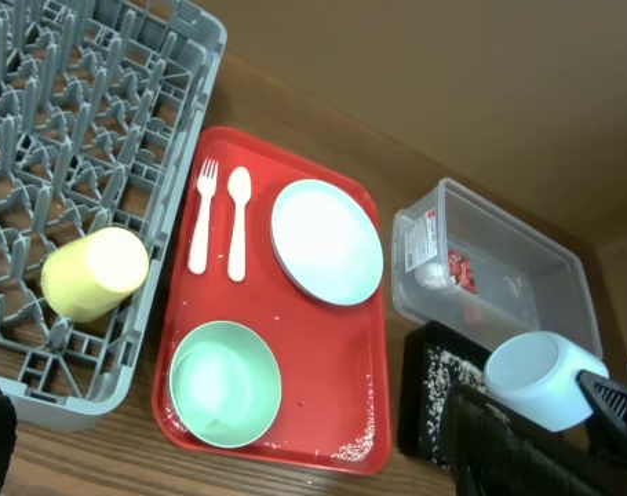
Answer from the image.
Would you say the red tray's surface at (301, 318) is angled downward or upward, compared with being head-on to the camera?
Upward.
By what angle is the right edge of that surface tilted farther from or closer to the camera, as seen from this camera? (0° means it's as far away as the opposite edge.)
Farther from the camera by 36 degrees.
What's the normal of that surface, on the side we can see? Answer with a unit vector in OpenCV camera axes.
[0.59, -0.38, -0.71]
